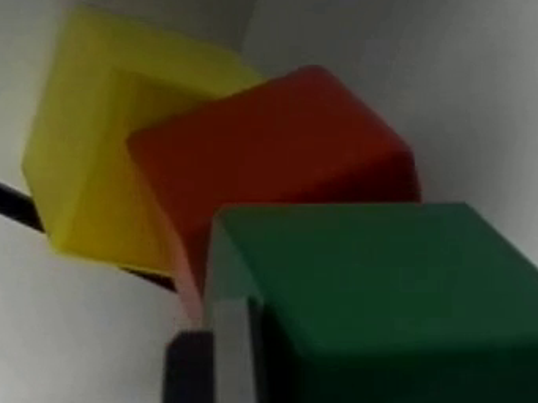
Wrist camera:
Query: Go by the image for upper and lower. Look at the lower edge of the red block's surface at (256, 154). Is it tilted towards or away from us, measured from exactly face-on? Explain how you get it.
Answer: Normal (right, down, forward): [-0.26, -0.78, -0.57]
Result: Towards us.
